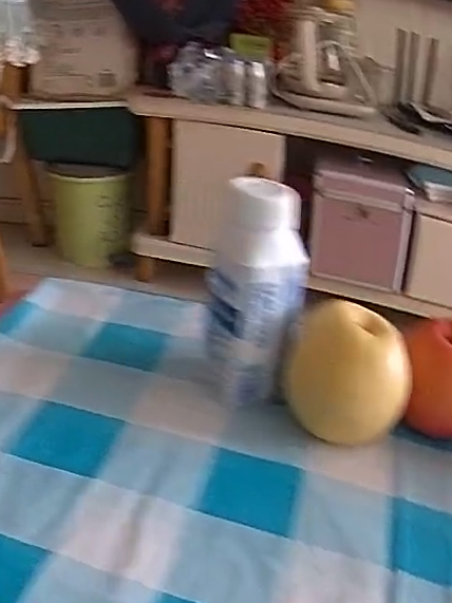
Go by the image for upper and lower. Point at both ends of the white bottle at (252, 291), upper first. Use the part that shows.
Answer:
(259, 176) and (236, 405)
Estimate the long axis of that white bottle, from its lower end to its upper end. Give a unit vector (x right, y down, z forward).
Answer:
(0.11, -0.93, -0.36)
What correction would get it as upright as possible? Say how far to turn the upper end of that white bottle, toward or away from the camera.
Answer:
turn it toward the camera by 5°
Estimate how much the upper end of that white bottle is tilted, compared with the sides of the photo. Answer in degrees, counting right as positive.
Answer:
6
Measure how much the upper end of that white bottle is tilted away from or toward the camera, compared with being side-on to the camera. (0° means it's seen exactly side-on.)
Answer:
toward by 21°
